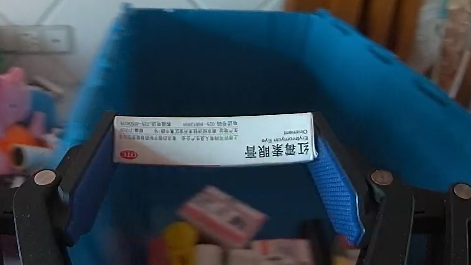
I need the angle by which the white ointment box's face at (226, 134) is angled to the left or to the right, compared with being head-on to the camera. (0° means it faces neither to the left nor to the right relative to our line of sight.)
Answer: right by 1 degree
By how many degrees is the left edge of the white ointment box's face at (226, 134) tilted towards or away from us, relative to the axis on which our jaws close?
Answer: away by 1 degree
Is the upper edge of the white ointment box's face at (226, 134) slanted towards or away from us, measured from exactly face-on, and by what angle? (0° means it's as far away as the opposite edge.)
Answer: away by 8 degrees
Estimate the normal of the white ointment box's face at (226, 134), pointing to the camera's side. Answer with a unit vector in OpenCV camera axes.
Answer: (0.05, -0.14, -0.99)
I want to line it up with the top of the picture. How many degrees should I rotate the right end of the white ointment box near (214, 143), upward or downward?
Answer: turn it up by 1 degree
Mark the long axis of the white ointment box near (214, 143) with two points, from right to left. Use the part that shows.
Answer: (316, 141) and (112, 136)
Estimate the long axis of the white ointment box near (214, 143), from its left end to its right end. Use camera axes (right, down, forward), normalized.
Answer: (1.00, 0.01, 0.04)
